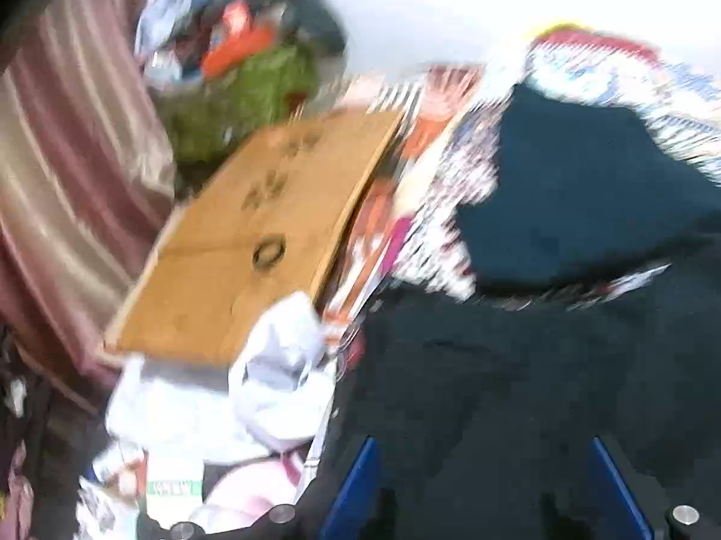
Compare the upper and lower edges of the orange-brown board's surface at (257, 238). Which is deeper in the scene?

the upper edge

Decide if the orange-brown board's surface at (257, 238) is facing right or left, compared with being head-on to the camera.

left

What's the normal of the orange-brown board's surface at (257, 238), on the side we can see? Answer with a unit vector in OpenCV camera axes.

[-0.28, -0.67, -0.69]

